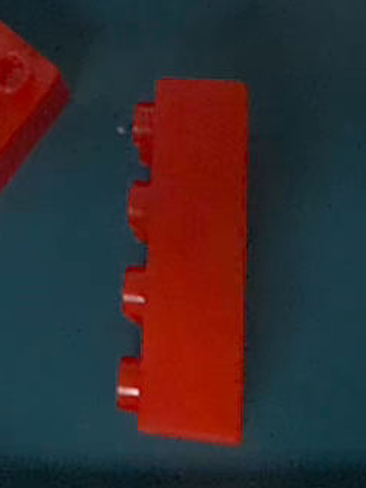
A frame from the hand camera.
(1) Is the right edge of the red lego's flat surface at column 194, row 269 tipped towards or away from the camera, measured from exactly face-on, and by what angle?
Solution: 2° towards the camera
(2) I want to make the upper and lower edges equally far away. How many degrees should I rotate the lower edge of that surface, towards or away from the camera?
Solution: turn it 7° away from the camera
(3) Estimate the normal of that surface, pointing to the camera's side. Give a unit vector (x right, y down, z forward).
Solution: x=-0.04, y=-0.14, z=-0.99
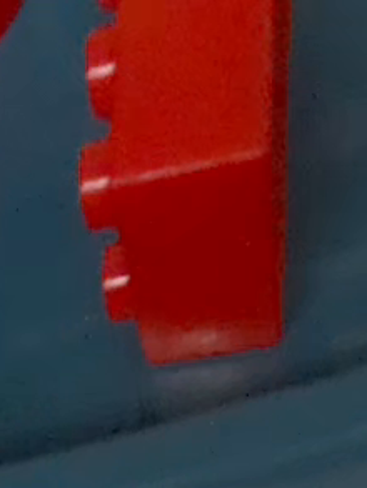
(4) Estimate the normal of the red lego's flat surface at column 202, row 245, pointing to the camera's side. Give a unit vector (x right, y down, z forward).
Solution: x=-0.05, y=0.73, z=-0.68
